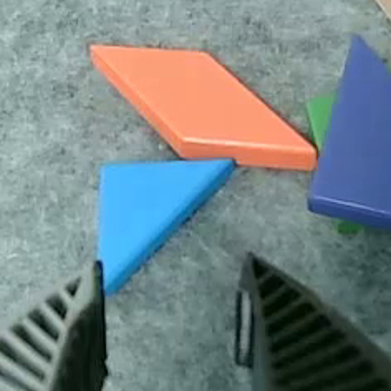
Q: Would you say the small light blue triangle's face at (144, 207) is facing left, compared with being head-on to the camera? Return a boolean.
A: true
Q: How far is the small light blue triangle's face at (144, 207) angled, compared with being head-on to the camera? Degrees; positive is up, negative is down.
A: 25
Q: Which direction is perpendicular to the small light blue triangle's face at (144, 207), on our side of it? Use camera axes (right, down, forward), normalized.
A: (-0.13, -0.43, -0.89)
